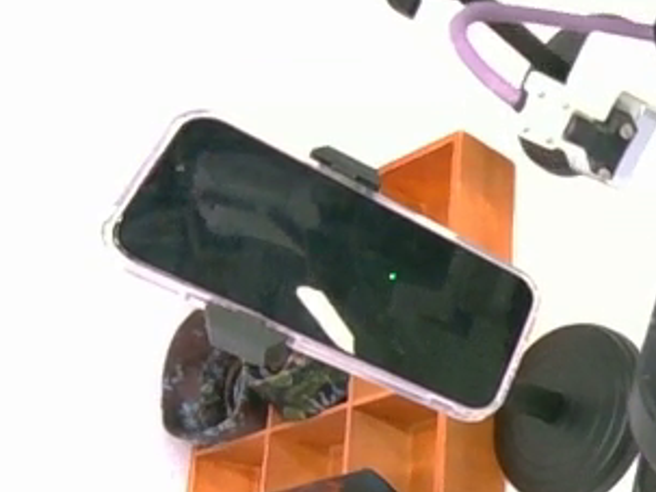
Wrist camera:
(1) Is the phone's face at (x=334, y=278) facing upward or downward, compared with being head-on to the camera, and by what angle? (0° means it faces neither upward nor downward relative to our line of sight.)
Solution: Upward by 22 deg.
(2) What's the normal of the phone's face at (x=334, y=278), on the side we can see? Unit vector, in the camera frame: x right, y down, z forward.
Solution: [0.18, -0.39, -0.91]
